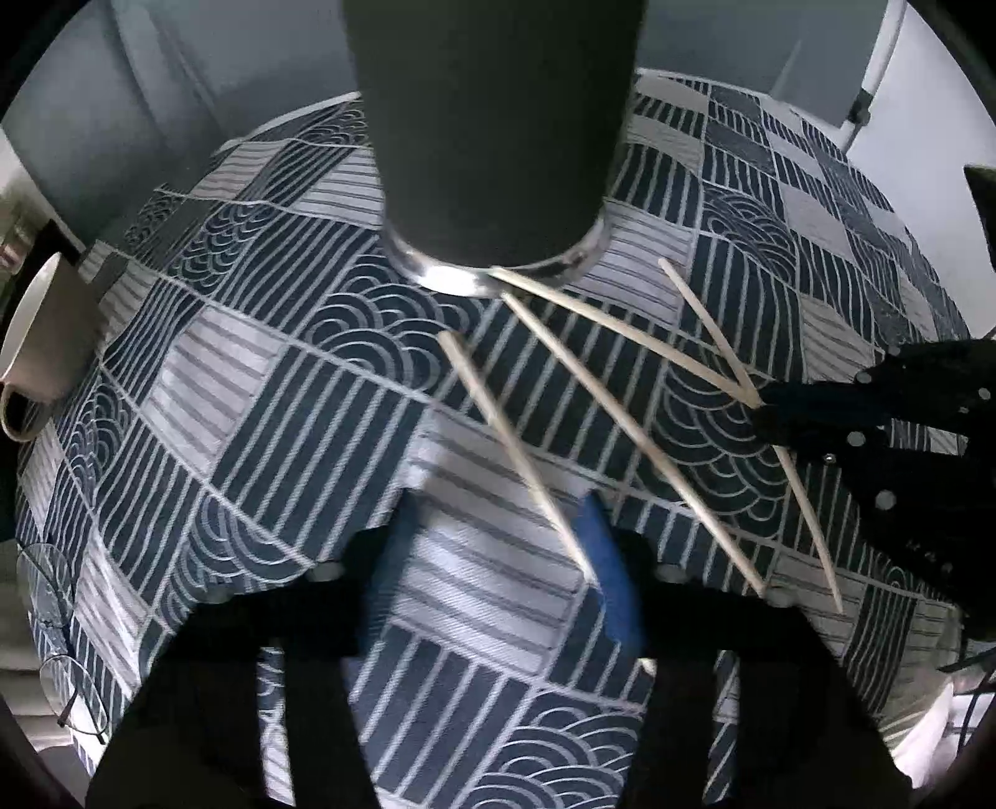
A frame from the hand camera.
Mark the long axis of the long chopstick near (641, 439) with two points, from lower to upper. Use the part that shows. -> (764, 592) and (502, 293)
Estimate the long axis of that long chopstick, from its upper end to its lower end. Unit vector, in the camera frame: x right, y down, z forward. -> (0.63, 0.73, -0.28)
